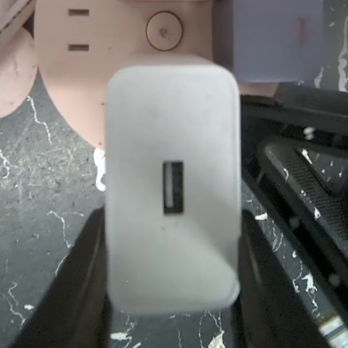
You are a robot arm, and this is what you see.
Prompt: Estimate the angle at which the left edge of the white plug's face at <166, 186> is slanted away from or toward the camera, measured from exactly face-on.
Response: Toward by 2 degrees.

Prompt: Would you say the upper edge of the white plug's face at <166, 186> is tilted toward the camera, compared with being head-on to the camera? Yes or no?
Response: Yes.

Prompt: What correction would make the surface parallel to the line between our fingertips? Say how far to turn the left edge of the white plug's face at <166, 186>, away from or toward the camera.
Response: Turn it away from the camera by 3 degrees.

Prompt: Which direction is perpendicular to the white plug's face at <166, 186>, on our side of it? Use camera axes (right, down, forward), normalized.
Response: (0.06, 0.33, -0.94)

